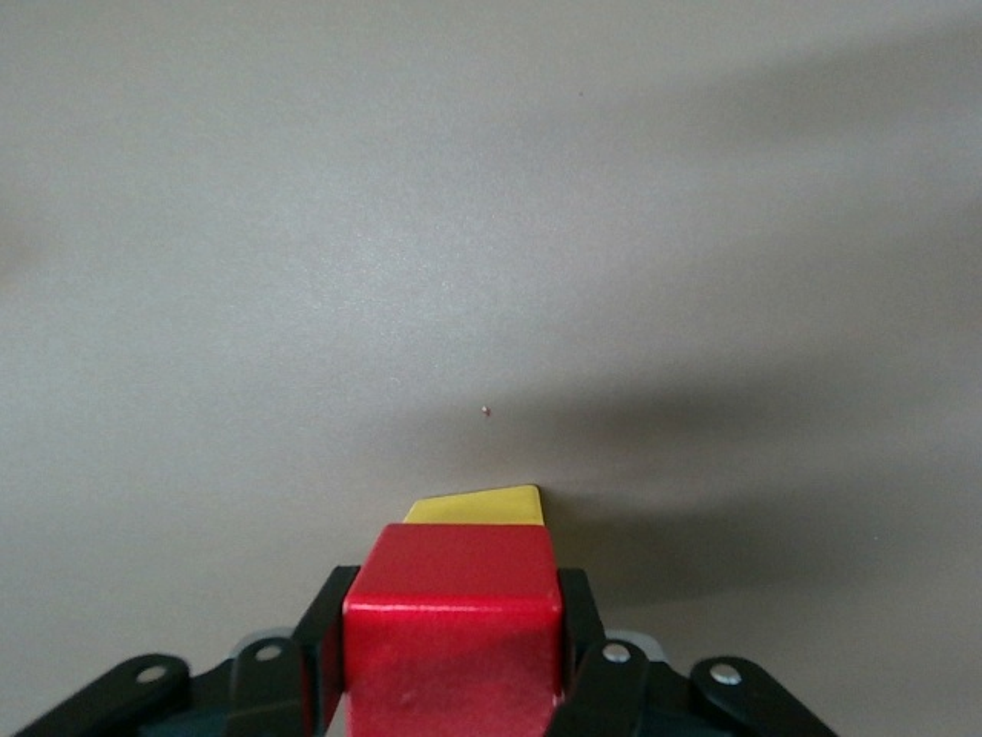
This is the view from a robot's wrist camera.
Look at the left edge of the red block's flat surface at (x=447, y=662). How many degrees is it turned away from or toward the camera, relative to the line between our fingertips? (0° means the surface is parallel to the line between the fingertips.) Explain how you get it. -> Normal (right, down, forward): x=-0.02, y=0.08, z=-1.00
Line between the fingertips: x=1.00, y=-0.02, z=-0.01
Result: away by 1 degree
